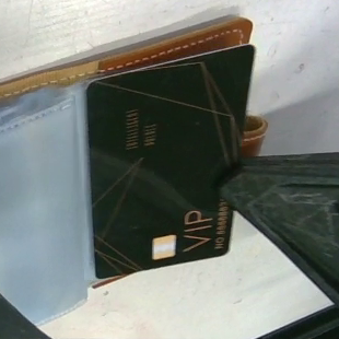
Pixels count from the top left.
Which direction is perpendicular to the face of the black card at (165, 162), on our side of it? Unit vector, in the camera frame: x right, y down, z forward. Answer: (0.49, 0.44, -0.75)
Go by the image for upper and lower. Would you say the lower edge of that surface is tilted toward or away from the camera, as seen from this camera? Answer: away from the camera
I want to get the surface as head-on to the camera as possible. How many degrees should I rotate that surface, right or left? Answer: turn it 33° left
